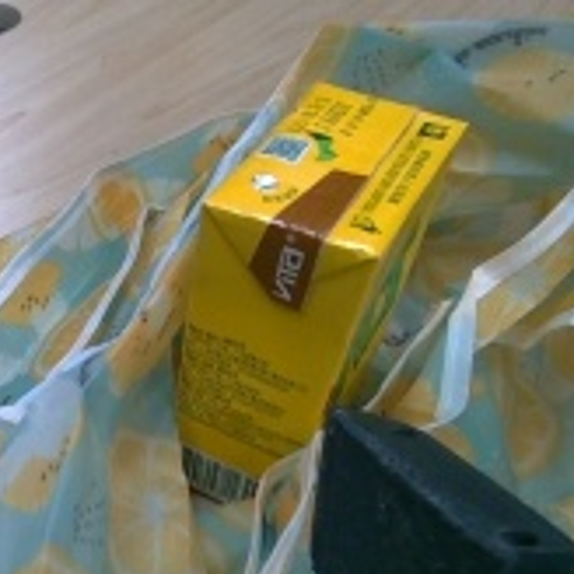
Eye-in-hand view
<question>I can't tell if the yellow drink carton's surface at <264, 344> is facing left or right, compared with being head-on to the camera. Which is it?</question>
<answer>Left.</answer>
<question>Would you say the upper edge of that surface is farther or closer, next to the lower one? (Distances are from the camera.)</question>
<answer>Closer.</answer>
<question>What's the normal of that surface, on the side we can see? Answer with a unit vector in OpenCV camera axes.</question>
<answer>x=-0.37, y=0.53, z=-0.77</answer>
